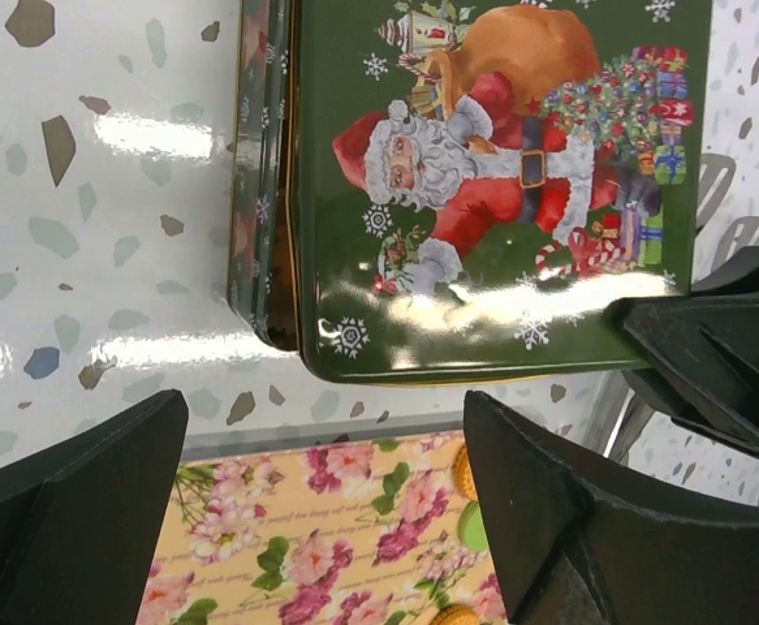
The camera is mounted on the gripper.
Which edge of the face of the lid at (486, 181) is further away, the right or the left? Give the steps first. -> Normal (right, down, forward): [0.28, 0.10, -0.96]
Result: Right.
